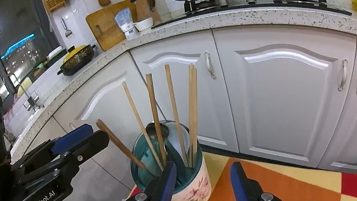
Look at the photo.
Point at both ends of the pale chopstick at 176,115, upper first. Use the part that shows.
166,64 and 187,167
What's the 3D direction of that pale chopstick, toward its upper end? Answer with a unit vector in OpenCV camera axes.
x=-0.17, y=-0.93, z=-0.33
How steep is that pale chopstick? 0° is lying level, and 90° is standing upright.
72 degrees.
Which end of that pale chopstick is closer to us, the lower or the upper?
The upper end.
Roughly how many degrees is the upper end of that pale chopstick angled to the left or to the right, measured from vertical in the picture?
To the left by 11 degrees.
